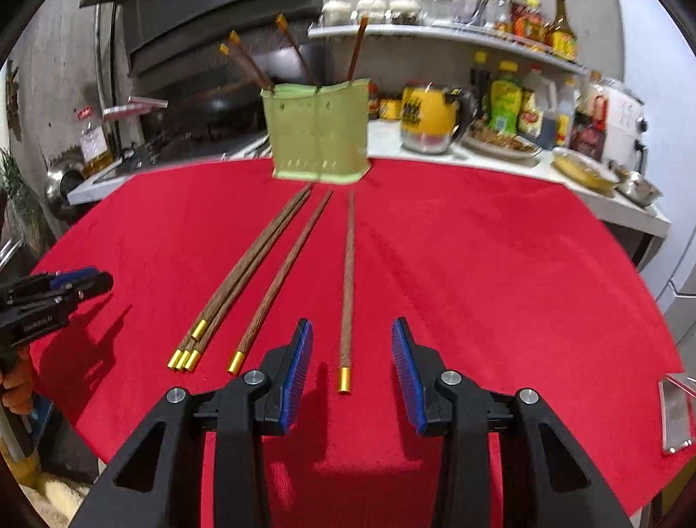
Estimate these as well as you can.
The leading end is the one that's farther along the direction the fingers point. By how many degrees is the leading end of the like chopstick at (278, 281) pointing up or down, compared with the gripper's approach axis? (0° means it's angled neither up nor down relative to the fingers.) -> 25 deg up
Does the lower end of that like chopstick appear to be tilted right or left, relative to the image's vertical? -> left
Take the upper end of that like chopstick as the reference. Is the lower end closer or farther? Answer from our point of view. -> closer
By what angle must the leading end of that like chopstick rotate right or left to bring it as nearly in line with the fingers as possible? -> turn it 12 deg left
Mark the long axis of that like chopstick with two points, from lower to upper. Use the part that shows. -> (231, 374) and (330, 191)
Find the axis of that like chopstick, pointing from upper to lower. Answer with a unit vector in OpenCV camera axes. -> [-0.20, 0.64, -0.74]
